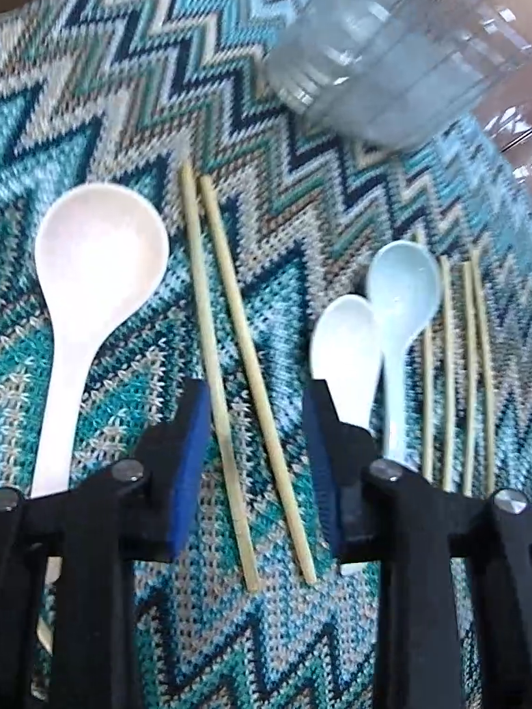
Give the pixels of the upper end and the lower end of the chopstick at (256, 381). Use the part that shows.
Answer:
(203, 175) and (312, 584)
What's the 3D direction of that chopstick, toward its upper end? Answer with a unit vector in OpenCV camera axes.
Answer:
[-0.26, -0.96, 0.09]
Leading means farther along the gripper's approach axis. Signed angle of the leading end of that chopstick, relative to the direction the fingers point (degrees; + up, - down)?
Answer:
59
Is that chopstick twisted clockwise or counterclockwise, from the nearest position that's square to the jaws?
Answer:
Counterclockwise.
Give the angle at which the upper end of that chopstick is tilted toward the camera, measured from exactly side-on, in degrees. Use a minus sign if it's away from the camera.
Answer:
-3
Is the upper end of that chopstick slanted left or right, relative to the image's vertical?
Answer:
Left.
